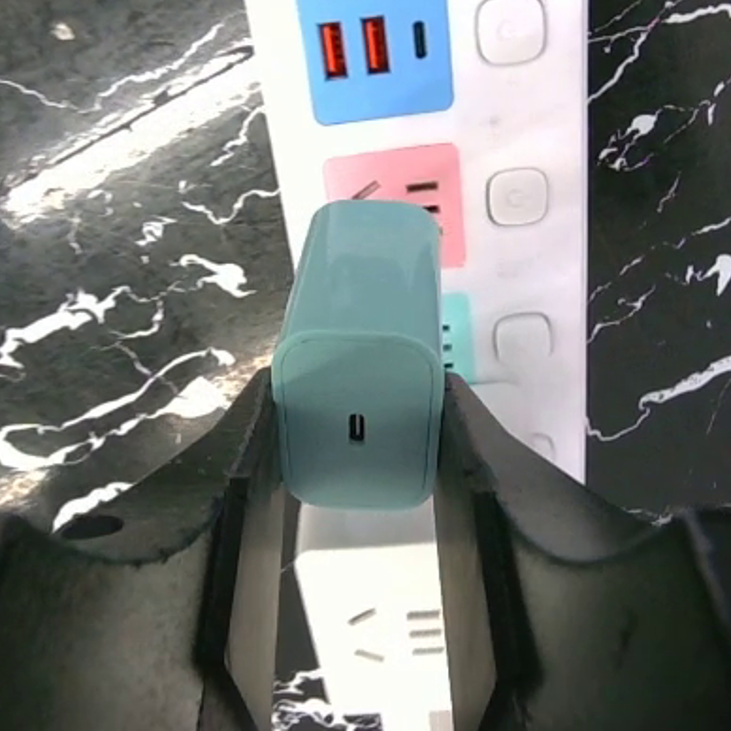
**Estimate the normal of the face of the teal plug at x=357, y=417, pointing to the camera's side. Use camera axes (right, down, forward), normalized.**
(-0.07, 0.58, -0.81)

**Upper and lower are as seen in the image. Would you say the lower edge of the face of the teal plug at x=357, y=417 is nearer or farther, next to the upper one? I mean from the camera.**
farther

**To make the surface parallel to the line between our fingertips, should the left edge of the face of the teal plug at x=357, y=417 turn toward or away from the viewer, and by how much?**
turn it toward the viewer by 4 deg

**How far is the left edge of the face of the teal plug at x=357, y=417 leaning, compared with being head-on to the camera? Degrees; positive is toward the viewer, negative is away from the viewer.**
-6

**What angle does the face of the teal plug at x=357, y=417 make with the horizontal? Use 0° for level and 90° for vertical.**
5 deg

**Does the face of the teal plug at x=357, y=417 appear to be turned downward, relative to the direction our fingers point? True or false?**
false

